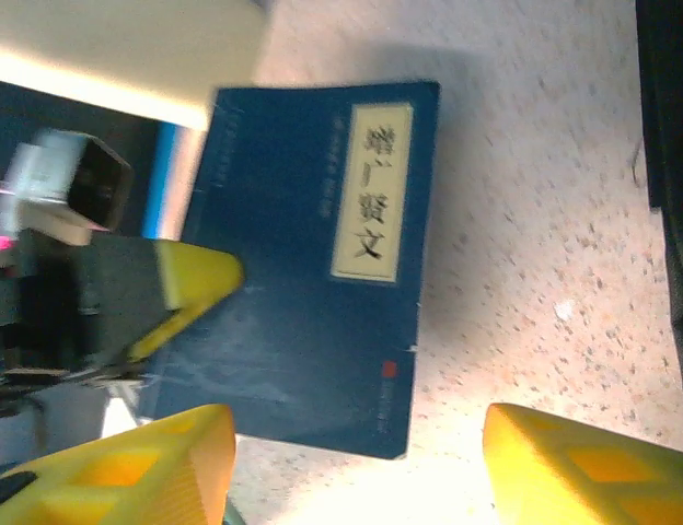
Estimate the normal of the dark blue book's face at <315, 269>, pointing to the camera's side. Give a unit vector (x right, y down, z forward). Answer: [-0.23, -0.25, -0.94]
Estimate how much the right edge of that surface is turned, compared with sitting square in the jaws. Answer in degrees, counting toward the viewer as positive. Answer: 11
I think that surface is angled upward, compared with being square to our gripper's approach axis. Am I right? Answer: yes
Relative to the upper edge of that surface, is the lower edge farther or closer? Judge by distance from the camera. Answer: closer
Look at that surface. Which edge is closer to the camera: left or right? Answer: right
